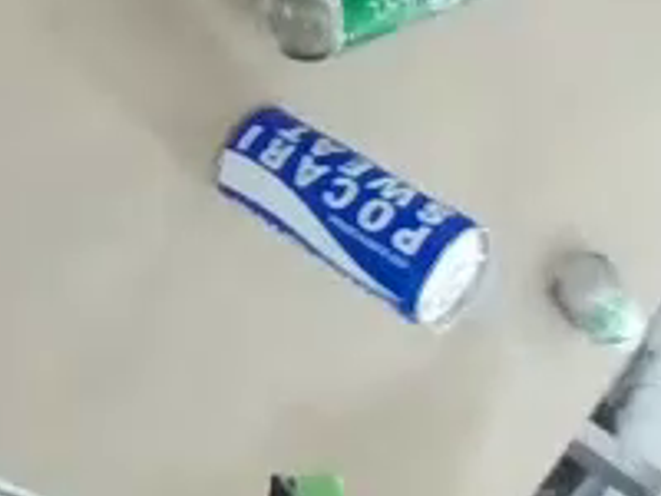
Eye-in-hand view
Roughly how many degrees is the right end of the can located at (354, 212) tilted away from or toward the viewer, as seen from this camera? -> toward the viewer by 32°
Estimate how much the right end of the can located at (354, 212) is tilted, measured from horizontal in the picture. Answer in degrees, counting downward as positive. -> 32
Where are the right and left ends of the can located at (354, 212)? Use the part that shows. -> (477, 292) and (230, 135)
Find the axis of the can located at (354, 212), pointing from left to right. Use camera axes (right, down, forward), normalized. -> (0.71, 0.47, -0.53)
